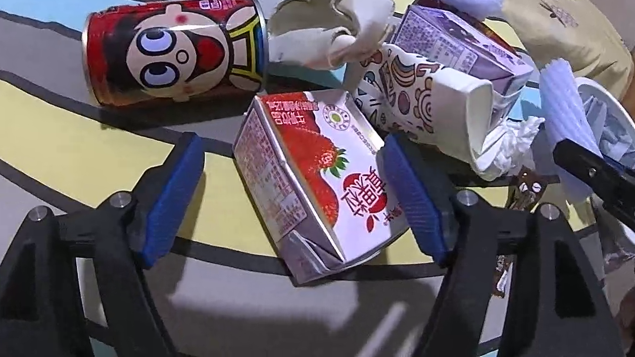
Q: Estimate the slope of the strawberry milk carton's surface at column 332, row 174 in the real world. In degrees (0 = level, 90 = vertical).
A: 2°
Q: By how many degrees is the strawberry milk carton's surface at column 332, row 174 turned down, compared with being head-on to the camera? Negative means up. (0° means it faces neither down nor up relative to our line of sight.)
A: -24
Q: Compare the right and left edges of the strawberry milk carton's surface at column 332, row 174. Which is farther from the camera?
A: right
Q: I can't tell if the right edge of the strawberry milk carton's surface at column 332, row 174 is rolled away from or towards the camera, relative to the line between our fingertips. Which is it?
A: away
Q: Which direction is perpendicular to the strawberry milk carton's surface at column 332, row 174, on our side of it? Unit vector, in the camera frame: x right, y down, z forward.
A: [0.29, -0.38, -0.88]
